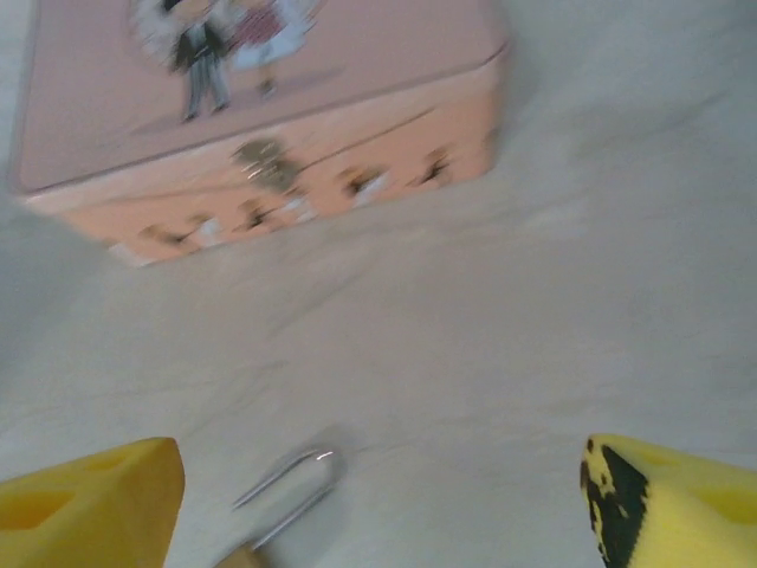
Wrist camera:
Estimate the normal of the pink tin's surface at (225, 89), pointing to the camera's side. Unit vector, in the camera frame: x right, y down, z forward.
x=-0.15, y=-0.36, z=-0.92

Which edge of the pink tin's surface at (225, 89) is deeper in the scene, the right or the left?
the left edge

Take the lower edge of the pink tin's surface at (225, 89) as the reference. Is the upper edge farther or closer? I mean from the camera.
farther

